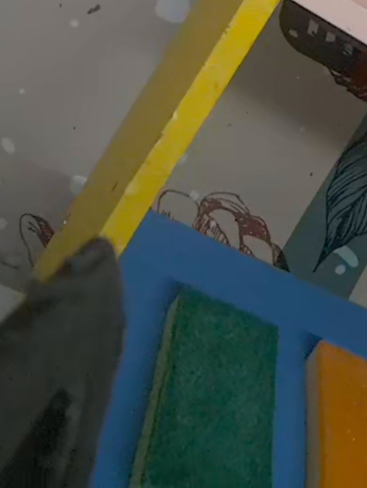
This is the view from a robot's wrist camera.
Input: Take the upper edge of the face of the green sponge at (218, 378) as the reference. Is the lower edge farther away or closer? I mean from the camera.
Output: Closer.
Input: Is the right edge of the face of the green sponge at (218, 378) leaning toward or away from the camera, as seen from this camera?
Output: Away.
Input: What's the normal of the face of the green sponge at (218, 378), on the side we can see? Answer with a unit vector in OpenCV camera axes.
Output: x=0.43, y=-0.65, z=-0.63
